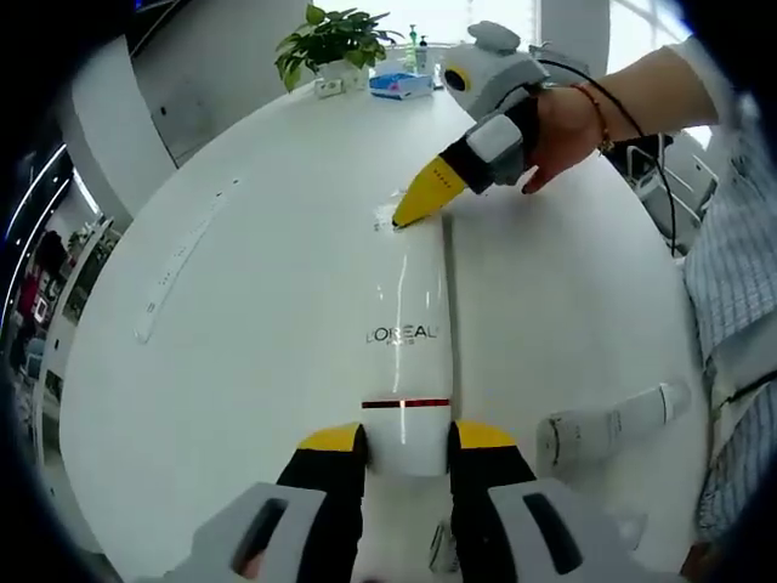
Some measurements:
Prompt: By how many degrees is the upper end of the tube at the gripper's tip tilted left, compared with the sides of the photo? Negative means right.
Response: -1

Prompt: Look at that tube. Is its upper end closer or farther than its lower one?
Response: Farther.

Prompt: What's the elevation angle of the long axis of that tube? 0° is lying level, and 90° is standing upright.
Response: 0 deg.

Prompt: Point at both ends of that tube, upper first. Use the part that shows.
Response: <409, 193> and <406, 475>

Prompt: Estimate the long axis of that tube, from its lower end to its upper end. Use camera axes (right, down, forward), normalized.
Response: [0.05, -0.83, 0.56]

